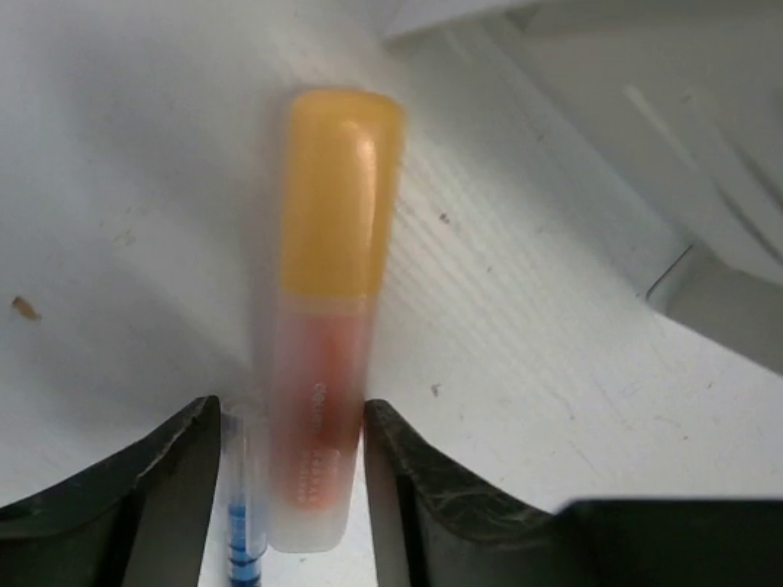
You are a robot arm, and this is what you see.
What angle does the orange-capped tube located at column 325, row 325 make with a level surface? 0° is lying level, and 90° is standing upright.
2°
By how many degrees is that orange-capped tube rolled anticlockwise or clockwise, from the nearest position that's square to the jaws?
Clockwise by 5°
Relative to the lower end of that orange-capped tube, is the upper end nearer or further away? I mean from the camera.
Nearer
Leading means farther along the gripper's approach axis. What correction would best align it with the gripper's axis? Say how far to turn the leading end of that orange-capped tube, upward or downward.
Turn it downward by 64°
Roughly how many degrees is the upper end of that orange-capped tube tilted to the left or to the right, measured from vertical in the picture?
To the right by 5°
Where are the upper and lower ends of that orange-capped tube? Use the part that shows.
column 347, row 90 and column 303, row 553
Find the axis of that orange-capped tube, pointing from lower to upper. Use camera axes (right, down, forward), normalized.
[0.13, -0.94, -0.32]
